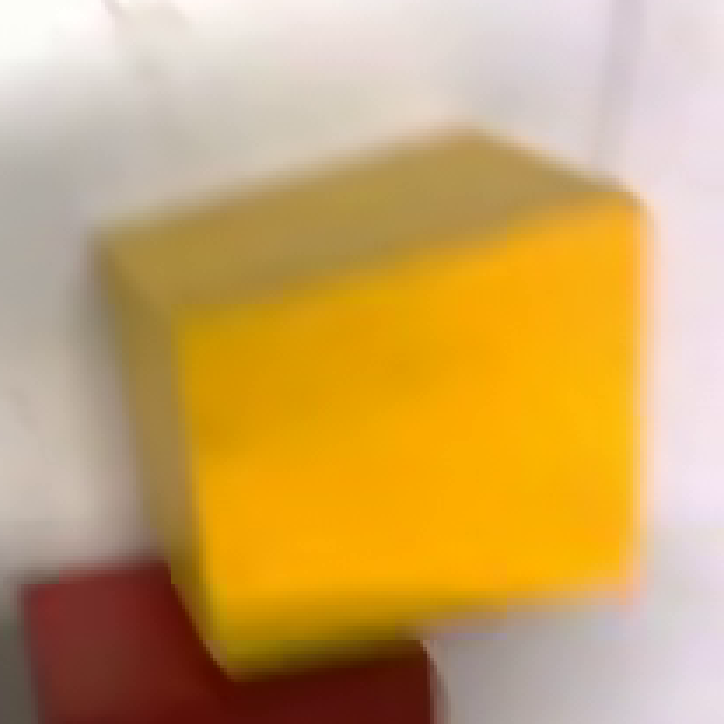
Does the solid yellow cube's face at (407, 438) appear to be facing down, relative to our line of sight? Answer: yes
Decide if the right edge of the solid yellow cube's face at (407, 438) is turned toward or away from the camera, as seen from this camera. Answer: away from the camera
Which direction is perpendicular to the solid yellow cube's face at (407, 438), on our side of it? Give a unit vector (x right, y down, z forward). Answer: [0.31, 0.28, -0.91]
